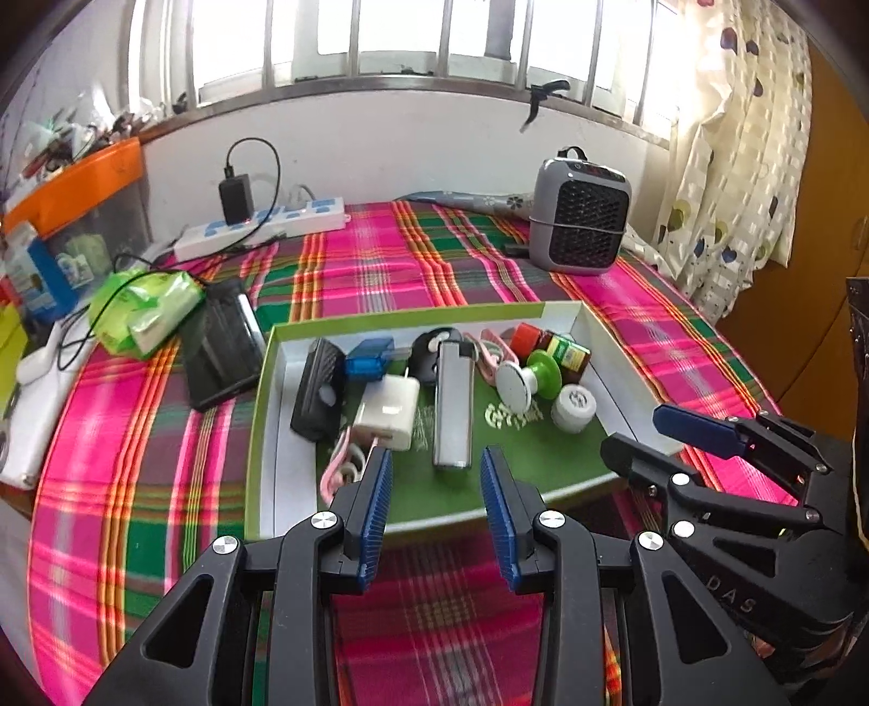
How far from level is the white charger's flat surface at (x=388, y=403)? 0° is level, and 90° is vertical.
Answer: 0°
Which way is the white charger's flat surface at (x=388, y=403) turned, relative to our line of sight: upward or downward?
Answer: up
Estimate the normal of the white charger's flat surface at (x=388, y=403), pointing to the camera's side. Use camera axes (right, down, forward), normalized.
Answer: (0.06, -0.73, -0.68)
